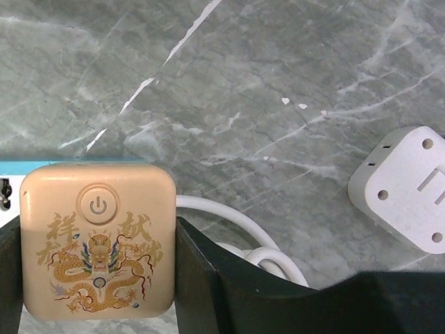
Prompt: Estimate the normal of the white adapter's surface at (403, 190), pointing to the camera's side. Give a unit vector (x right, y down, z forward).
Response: (0.25, 0.06, -0.97)

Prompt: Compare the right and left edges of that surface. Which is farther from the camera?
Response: right

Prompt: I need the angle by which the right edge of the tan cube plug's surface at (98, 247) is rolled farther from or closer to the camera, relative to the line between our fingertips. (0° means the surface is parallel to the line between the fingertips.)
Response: farther by 3 deg

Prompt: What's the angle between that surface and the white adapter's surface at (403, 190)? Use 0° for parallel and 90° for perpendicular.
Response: 6 deg

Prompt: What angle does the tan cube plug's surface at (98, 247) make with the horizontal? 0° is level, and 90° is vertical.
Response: 5 deg

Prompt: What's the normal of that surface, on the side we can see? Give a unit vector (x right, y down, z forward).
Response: (0.34, 0.04, -0.94)

